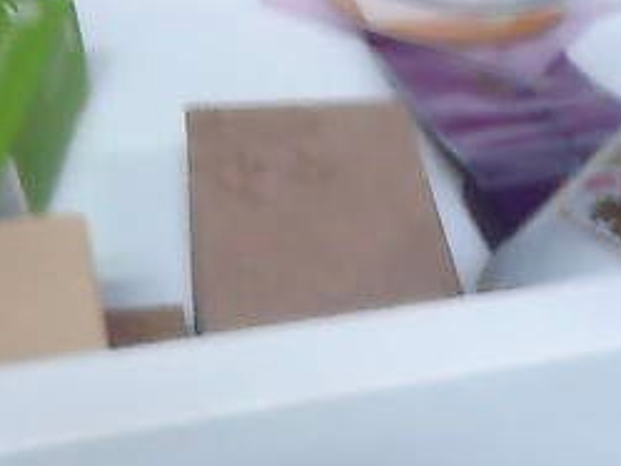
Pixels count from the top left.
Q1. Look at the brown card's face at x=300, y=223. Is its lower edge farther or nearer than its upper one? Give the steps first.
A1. Normal (right, down, forward): (0.01, -0.76, -0.65)
Result: Nearer.

